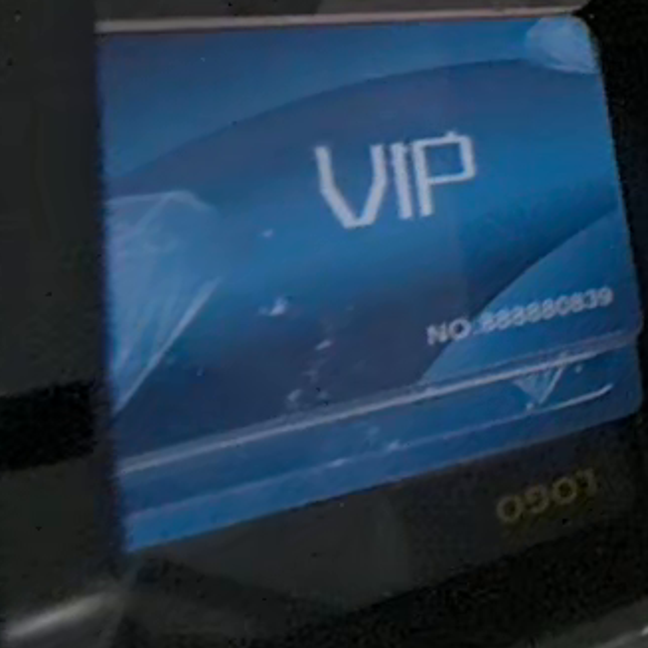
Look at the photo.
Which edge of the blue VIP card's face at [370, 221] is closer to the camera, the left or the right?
left

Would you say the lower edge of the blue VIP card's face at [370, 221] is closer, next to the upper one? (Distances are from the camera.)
yes

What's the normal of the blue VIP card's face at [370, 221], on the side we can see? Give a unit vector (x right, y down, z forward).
x=0.40, y=-0.19, z=-0.90

